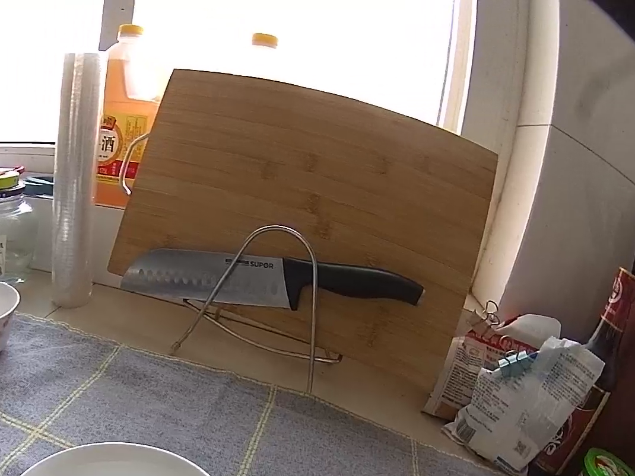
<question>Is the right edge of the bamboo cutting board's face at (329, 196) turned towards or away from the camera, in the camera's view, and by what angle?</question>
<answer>2 degrees towards the camera</answer>
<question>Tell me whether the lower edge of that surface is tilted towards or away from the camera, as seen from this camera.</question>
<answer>Towards the camera</answer>
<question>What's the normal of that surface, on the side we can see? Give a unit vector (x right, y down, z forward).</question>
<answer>x=-0.05, y=-0.20, z=-0.98</answer>
